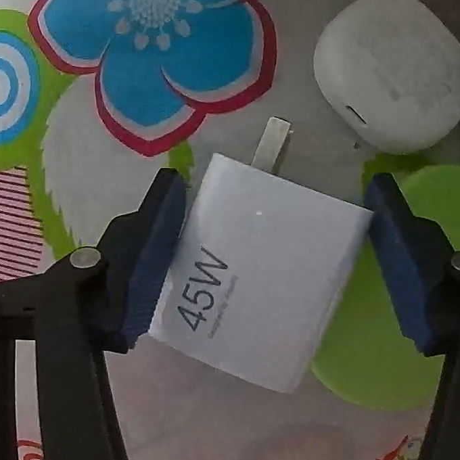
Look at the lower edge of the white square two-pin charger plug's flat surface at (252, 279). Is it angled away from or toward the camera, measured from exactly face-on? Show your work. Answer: Normal (right, down, forward): (-0.12, 0.07, -0.99)
Result: Away
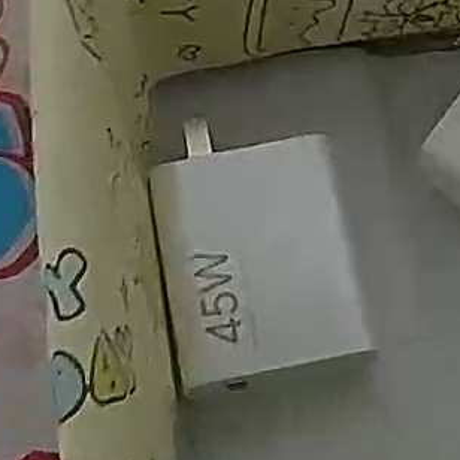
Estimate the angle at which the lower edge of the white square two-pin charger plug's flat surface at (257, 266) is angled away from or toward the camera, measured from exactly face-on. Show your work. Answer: Normal (right, down, forward): (-0.06, -0.32, -0.94)
Result: Toward by 17 degrees
